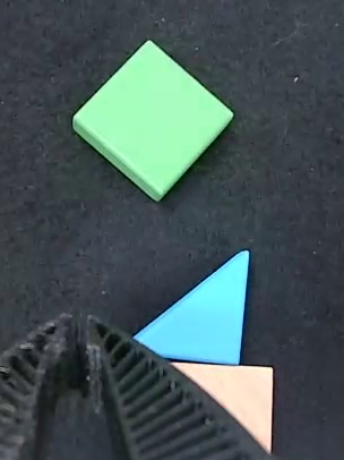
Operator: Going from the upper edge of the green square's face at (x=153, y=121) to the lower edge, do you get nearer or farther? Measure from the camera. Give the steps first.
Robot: Normal (right, down, forward): [0.19, -0.21, -0.96]
Result: Nearer.
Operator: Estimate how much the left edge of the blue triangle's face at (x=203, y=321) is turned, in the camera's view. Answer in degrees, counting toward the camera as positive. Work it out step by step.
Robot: Normal (right, down, forward): [0.17, -0.23, -0.96]
Result: 13
